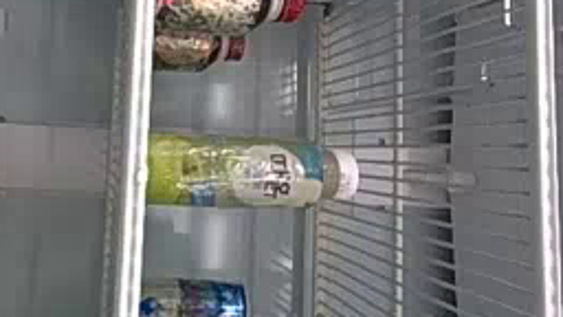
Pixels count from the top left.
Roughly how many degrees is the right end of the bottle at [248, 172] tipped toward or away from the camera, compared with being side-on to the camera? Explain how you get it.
Ends: right [356, 171]; left [148, 173]
Axis, left to right (right, down, forward): x=0.93, y=-0.02, z=0.38
Result: Away from the camera by 19 degrees.

